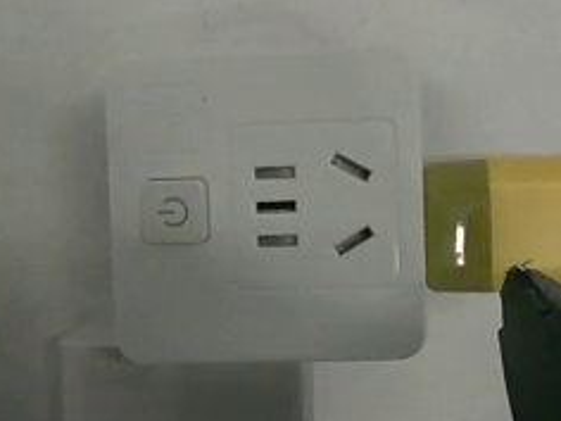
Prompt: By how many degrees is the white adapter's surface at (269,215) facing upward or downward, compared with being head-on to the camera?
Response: Down by 6°.

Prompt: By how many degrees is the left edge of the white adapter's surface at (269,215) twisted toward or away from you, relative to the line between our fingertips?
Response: Away by 3°.

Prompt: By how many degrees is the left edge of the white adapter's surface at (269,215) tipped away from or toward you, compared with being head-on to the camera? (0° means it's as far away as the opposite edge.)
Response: Away by 4°.

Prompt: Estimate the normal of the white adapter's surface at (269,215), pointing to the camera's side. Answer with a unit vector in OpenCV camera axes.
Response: [-0.06, 0.09, -0.99]

